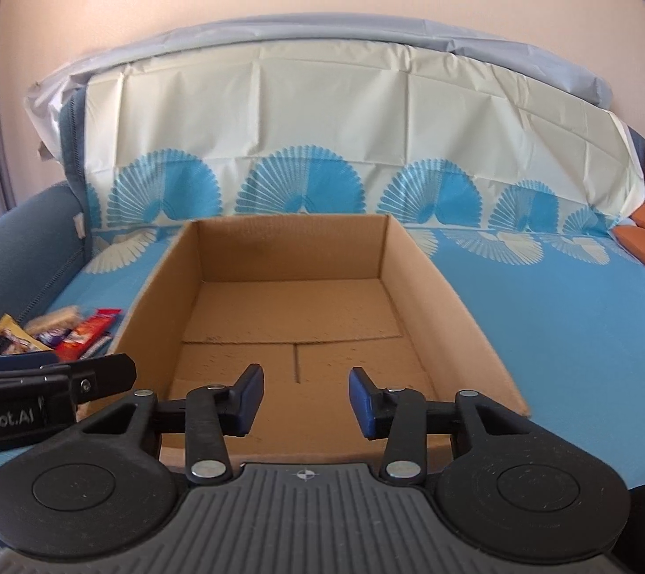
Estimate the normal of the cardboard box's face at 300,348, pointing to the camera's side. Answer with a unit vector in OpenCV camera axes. [0.01, -0.82, -0.57]
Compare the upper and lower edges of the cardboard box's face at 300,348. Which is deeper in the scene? Upper.
